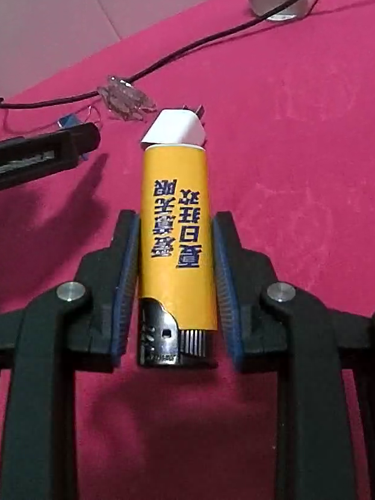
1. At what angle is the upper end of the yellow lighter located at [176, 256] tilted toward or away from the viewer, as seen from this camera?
18 deg away from the viewer.
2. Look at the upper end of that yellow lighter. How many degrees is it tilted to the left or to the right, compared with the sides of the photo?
1 deg to the left.
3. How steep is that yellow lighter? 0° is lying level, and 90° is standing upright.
13 deg.
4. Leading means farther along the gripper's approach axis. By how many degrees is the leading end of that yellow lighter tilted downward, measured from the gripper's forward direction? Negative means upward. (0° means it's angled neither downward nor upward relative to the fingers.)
-38
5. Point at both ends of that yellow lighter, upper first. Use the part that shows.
[175, 144] and [177, 367]
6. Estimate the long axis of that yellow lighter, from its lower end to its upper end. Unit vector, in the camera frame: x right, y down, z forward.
[-0.02, -0.95, 0.30]
